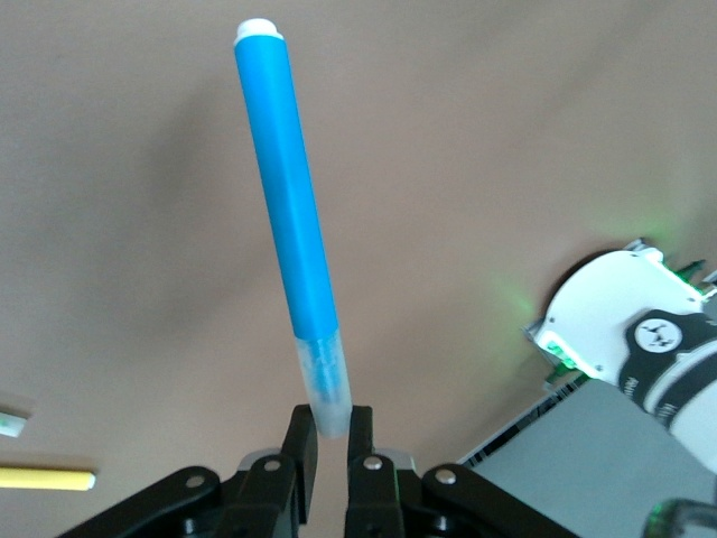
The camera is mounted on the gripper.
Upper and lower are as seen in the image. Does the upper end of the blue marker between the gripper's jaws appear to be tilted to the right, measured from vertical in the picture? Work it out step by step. Ends: upper (257,18); lower (336,438)
Result: no
